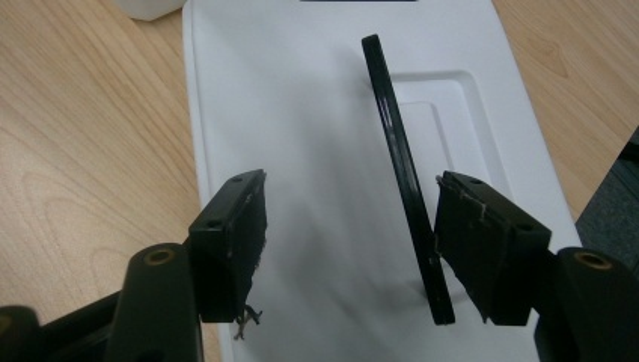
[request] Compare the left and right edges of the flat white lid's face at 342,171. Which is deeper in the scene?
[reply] the right edge
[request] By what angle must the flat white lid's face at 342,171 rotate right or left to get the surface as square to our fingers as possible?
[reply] turn it 14° left
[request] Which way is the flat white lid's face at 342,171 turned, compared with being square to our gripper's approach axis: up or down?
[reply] up
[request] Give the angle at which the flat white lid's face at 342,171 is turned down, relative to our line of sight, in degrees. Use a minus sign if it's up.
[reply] -16
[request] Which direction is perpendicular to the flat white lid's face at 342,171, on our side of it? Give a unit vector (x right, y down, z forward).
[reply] [0.21, -0.24, -0.95]
